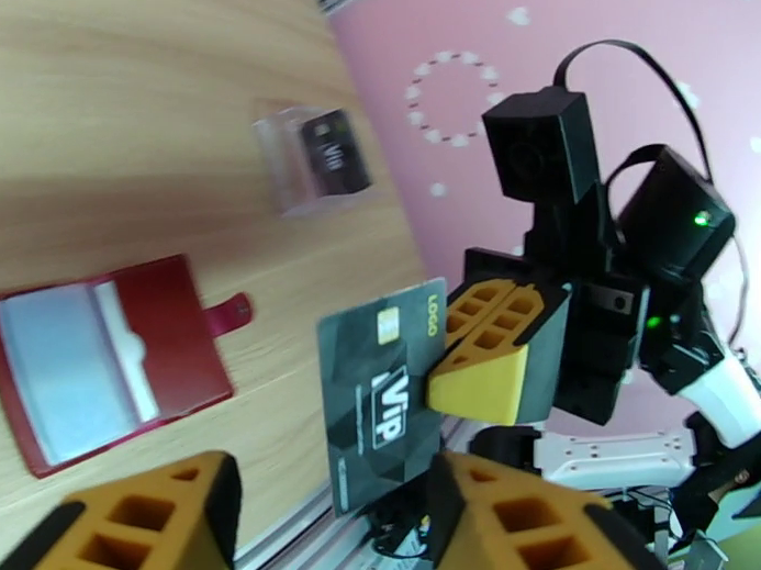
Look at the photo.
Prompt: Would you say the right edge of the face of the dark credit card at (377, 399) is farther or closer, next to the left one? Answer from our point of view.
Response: Farther.

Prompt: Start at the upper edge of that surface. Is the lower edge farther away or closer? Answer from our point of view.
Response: Farther away.

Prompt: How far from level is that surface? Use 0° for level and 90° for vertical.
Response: 35°.

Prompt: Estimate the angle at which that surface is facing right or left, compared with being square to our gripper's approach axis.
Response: 33° right.

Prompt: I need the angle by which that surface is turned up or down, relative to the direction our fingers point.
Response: 18° up.

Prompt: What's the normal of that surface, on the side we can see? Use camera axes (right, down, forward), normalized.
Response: [0.63, 0.21, -0.75]

